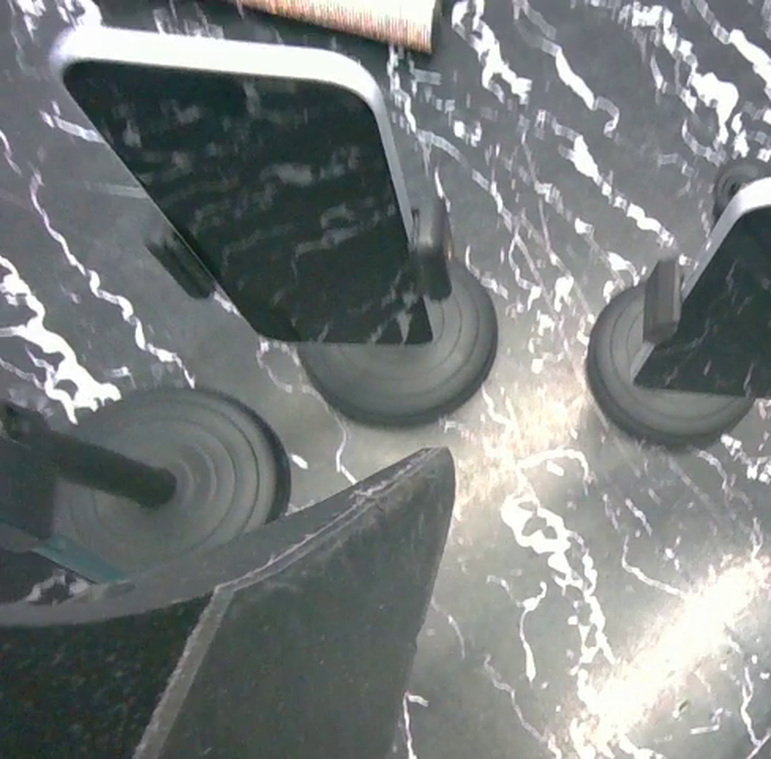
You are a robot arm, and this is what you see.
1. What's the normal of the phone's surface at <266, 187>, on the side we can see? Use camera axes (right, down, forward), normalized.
[-0.09, 0.91, -0.40]
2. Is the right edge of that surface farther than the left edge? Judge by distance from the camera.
no
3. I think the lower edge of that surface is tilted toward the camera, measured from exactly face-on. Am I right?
no
